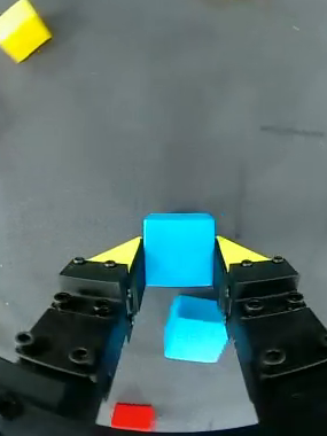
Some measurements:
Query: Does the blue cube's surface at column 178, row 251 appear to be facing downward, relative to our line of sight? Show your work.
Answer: Normal (right, down, forward): [-0.05, 0.19, -0.98]
Result: yes
